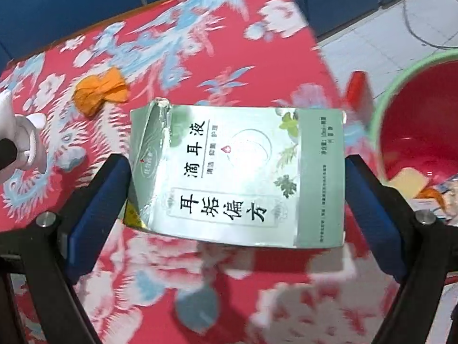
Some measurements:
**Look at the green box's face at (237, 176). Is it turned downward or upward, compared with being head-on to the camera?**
Up.

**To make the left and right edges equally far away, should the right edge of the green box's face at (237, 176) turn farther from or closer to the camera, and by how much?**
Turn it farther from the camera by 7°.

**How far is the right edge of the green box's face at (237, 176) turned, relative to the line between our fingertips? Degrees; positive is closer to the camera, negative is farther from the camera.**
7

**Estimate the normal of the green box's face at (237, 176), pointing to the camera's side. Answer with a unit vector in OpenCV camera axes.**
[-0.15, -0.21, -0.97]

